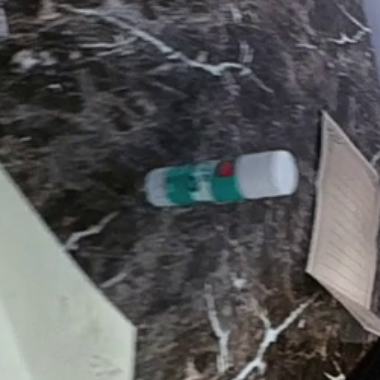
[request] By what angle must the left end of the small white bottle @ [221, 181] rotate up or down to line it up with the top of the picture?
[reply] Turn it up by 9 degrees.
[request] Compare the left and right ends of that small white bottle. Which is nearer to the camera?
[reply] Right.
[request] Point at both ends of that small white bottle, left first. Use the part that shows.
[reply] [145, 192] and [297, 169]
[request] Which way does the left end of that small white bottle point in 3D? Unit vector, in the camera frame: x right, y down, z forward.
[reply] x=-0.79, y=0.11, z=0.61
